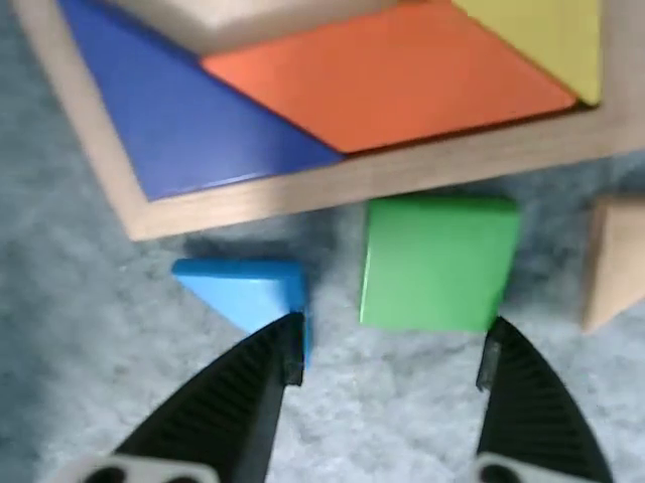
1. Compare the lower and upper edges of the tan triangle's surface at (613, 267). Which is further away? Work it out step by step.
Normal (right, down, forward): [-0.12, 0.43, -0.90]
Result: The lower edge
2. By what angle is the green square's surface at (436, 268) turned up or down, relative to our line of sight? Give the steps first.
Normal (right, down, forward): [-0.13, 0.45, -0.89]
Result: 30 deg down
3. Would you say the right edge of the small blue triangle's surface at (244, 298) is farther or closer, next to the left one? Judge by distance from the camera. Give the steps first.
Normal (right, down, forward): [-0.13, 0.54, -0.83]
Result: Closer
